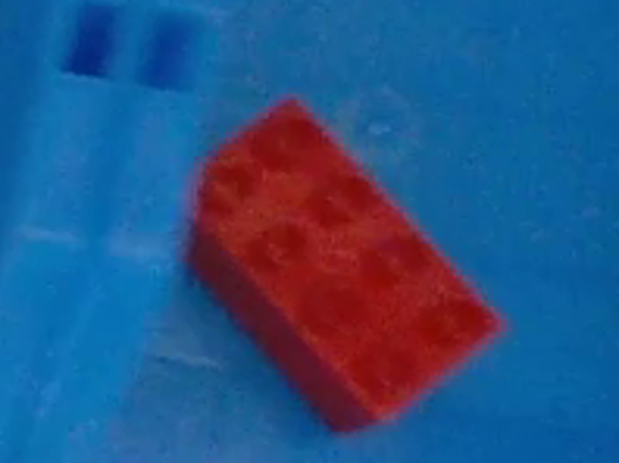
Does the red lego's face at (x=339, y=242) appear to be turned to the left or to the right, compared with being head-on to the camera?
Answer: right
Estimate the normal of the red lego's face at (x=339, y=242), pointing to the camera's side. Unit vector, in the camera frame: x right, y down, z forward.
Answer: (0.40, -0.34, -0.85)
